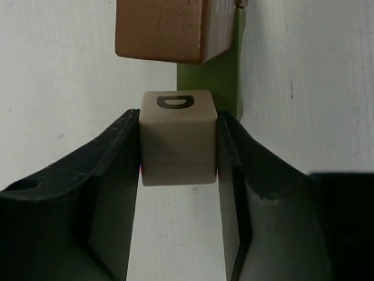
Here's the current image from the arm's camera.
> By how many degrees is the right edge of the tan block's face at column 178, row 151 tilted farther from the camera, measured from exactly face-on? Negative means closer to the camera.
-2
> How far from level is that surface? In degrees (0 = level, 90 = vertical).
17°
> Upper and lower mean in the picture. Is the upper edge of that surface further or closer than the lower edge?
closer
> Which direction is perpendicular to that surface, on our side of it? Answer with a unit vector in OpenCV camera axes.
x=0.00, y=0.47, z=-0.88
